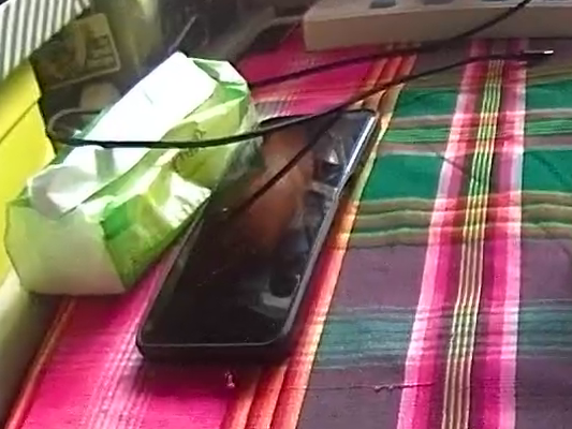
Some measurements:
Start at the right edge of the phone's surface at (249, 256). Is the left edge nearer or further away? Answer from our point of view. Further away
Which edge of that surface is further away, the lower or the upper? Upper
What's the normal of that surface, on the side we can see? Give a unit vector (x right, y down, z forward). x=-0.30, y=-0.79, z=-0.54
